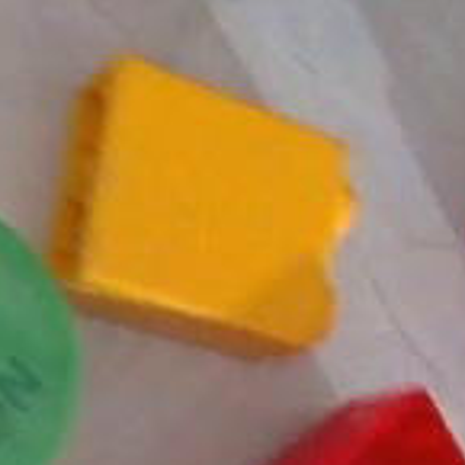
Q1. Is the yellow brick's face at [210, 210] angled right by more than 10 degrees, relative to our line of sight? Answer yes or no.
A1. yes

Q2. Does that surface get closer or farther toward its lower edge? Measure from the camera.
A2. closer

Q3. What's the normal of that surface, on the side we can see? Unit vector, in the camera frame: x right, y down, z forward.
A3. (0.50, -0.20, -0.84)

